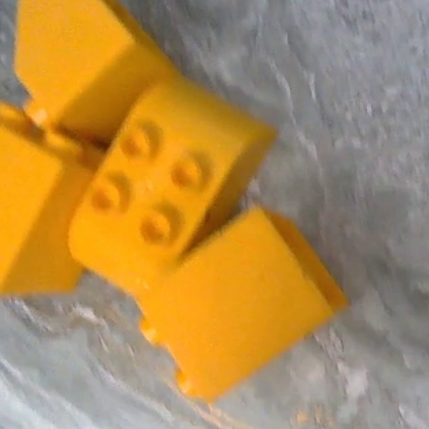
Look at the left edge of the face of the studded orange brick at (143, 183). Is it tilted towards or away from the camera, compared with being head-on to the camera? Away from the camera.
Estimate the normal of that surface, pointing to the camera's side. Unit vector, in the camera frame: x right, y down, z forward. [-0.31, -0.17, -0.93]
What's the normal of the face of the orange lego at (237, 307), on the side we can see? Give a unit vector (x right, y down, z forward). [-0.37, -0.10, -0.92]
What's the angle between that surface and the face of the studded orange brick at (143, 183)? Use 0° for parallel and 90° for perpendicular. 5°.
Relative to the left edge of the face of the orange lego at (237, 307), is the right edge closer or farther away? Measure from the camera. Closer.
